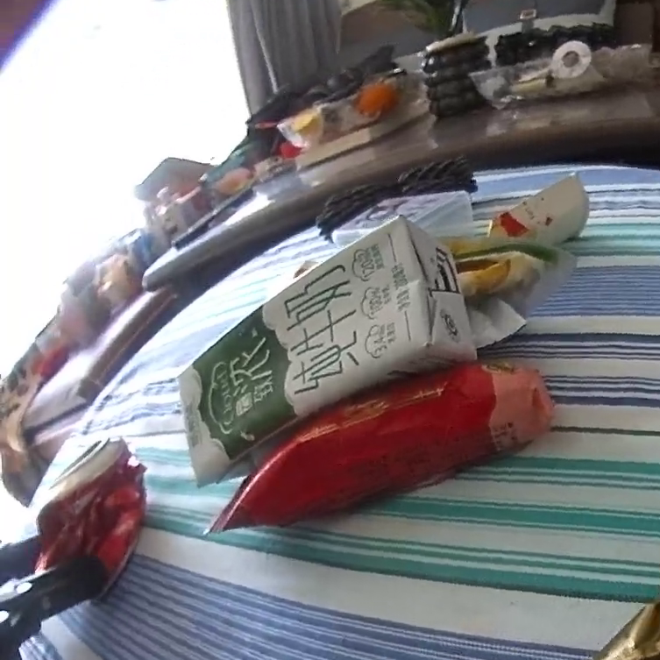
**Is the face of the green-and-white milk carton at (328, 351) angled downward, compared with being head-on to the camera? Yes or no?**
no

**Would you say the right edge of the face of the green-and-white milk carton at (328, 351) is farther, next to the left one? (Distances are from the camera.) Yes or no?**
no

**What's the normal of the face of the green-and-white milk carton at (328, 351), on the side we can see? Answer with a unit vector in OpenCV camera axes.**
(-0.62, -0.25, -0.74)

